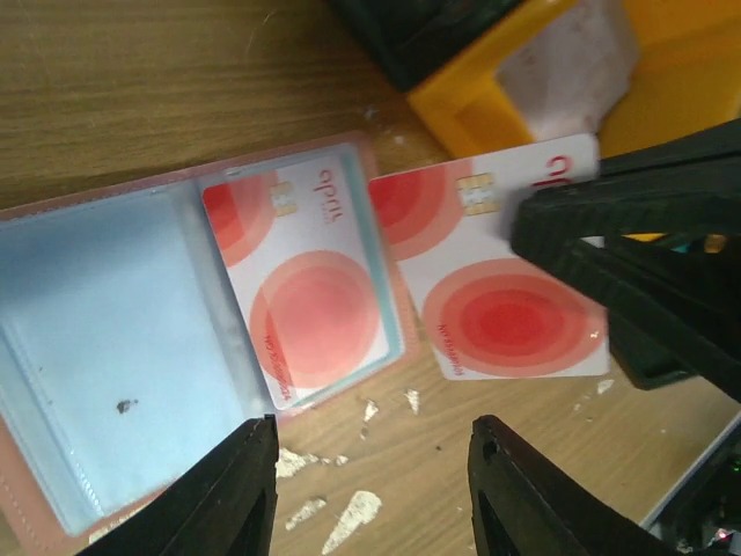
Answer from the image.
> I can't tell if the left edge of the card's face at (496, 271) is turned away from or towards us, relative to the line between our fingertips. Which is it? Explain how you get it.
Normal (right, down, forward): (-0.22, 0.64, -0.73)
Line between the fingertips: (1.00, -0.01, 0.00)
Result: Away from us.
